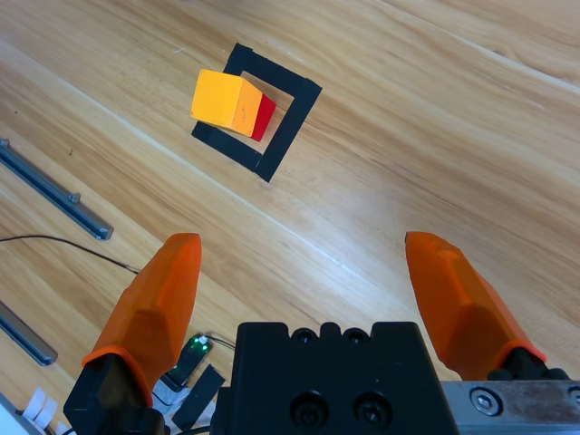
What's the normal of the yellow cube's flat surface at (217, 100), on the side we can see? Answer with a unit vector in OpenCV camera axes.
(-0.29, 0.03, -0.96)
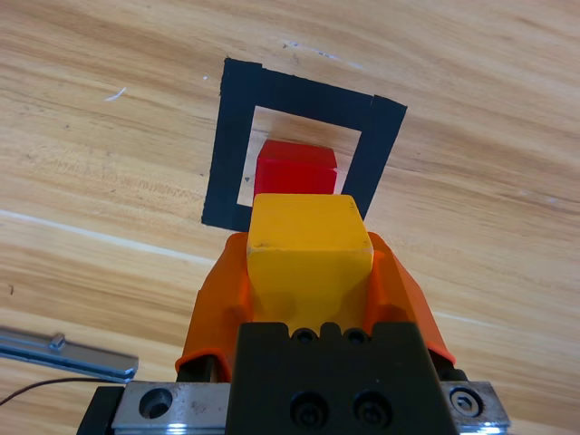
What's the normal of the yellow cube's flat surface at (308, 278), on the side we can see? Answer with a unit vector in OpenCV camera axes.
(0.01, 0.43, -0.90)
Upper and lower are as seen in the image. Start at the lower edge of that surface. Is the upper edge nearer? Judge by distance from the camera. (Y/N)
Y
